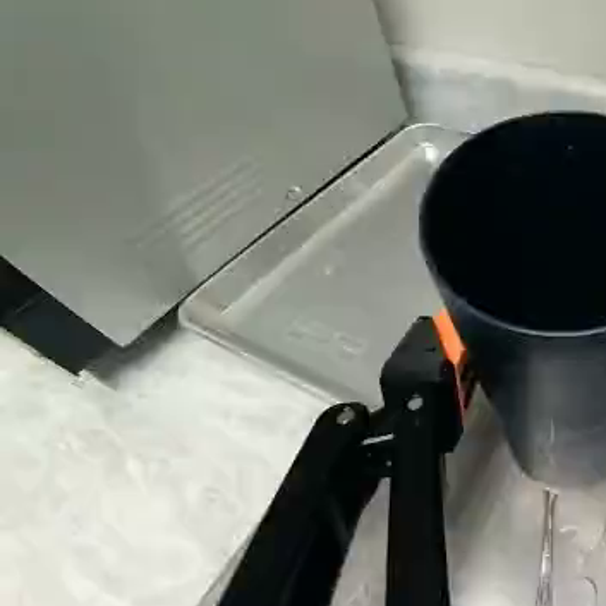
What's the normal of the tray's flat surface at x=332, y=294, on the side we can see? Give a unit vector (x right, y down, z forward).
(-0.38, -0.62, -0.69)

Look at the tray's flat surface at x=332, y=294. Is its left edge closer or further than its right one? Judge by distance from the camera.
further

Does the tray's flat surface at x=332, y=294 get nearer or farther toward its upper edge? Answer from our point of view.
farther

